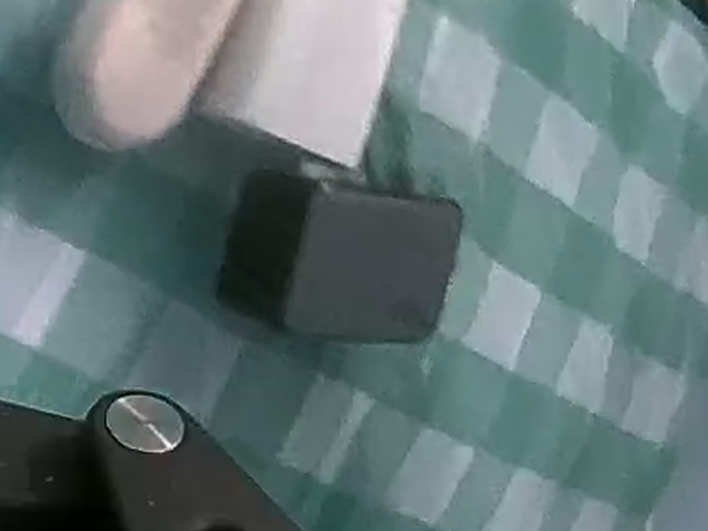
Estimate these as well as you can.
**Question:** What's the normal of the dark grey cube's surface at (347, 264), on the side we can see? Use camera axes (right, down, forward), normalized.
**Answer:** x=0.60, y=0.22, z=-0.77

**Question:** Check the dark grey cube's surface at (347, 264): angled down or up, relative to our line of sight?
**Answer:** Down

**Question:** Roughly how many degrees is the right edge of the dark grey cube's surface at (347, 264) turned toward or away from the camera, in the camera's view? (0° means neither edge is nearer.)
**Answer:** 38° away

